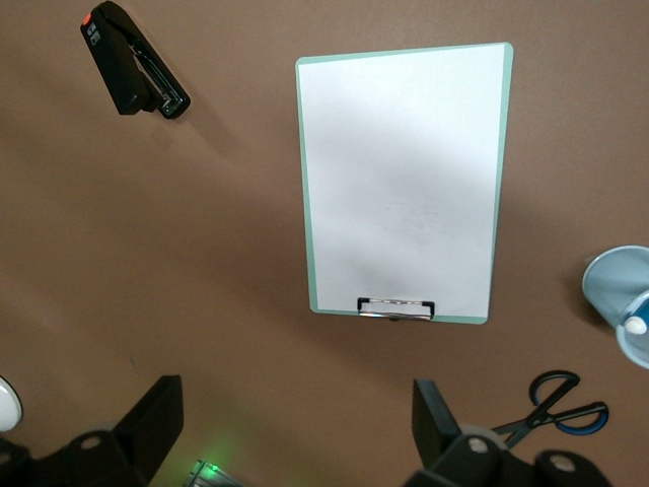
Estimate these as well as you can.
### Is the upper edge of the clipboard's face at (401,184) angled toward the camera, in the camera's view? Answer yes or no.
yes

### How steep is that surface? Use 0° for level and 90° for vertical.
0°

